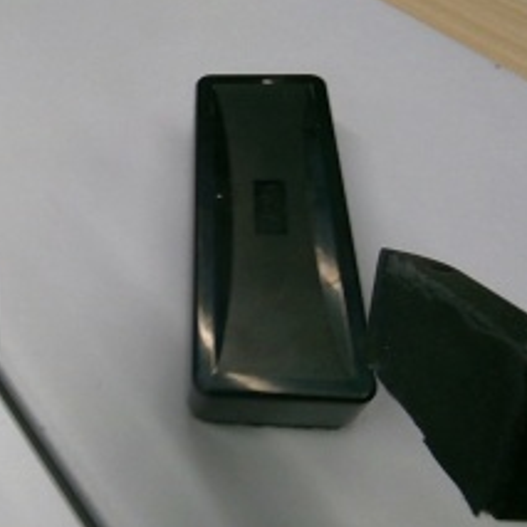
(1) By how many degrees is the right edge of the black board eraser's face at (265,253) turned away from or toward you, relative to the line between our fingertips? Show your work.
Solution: Normal (right, down, forward): (0.14, -0.48, -0.87)
Line between the fingertips: (0.97, 0.00, 0.25)
Result: 4° toward me
